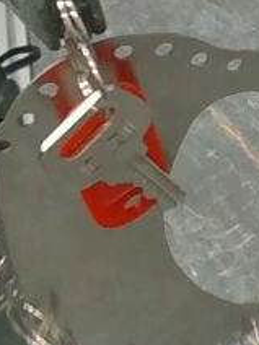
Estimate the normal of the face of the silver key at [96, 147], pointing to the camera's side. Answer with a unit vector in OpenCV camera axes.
(-0.08, 0.44, -0.90)
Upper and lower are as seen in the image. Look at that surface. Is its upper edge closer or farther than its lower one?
Closer.
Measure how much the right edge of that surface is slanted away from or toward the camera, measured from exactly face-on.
7° toward.
